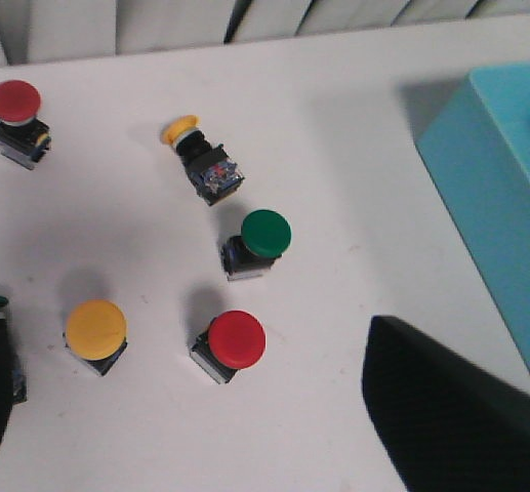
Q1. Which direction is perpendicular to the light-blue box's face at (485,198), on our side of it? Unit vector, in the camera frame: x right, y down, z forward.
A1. (-0.94, 0.22, -0.27)

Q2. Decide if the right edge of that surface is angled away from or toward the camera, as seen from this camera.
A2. toward

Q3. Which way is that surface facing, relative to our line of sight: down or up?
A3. down

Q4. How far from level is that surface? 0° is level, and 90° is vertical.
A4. 84 degrees

